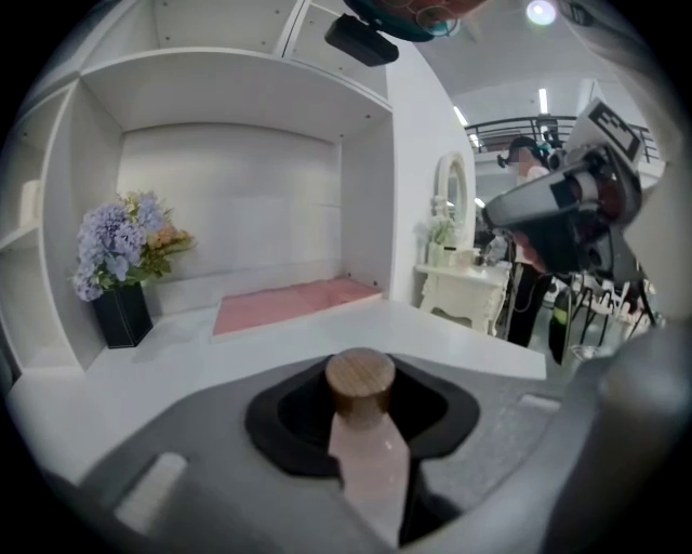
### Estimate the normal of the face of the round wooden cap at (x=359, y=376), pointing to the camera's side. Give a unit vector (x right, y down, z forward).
(-0.04, -0.92, -0.40)

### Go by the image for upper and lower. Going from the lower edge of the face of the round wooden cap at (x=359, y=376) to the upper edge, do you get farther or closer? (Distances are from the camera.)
farther

